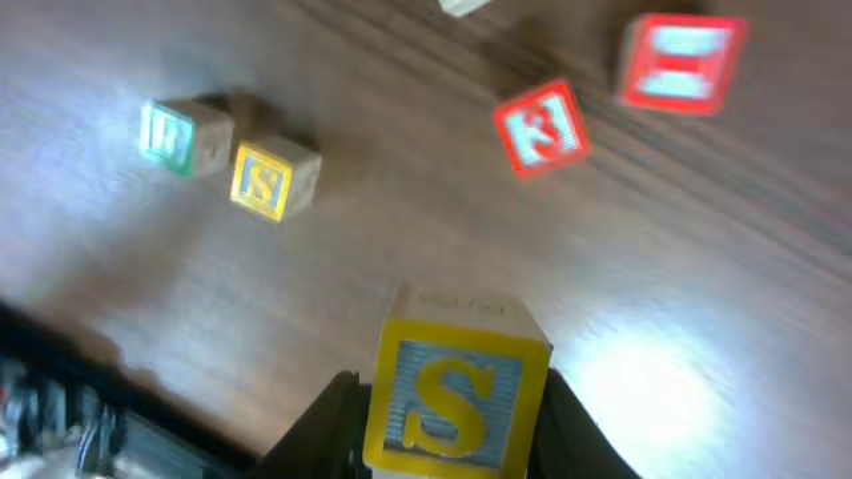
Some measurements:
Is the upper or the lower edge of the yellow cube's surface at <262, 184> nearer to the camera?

The upper edge.

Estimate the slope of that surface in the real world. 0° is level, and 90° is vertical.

1 degree.

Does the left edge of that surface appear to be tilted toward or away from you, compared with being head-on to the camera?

Away from me.

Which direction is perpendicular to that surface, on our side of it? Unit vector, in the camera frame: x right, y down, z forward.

[-0.25, 0.37, -0.89]

